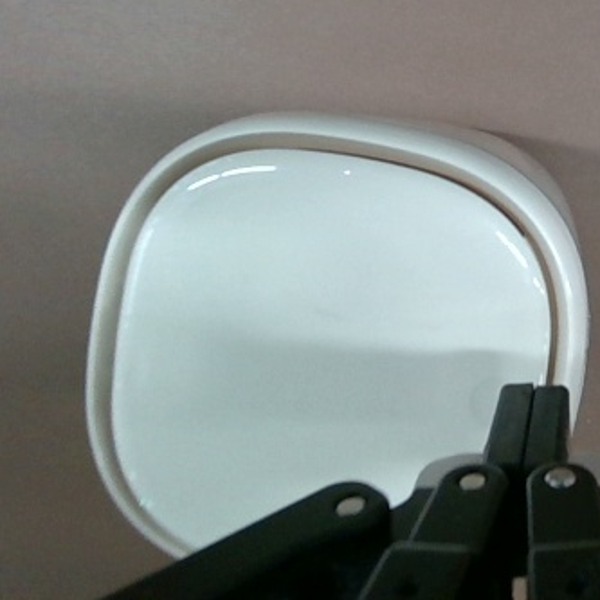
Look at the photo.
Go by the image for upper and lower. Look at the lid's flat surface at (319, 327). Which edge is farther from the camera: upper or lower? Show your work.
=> Normal (right, down, forward): (-0.36, 0.34, -0.87)
Result: lower
